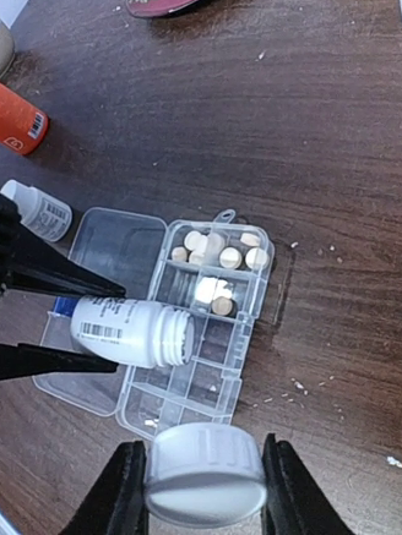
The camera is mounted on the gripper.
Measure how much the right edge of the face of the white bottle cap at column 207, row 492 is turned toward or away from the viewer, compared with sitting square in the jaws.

2 degrees away

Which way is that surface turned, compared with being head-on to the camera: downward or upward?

Down

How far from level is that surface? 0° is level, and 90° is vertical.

52 degrees

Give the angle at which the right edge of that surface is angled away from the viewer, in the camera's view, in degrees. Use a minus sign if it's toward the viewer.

5

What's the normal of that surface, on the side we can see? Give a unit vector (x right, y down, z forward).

x=0.04, y=0.40, z=-0.91

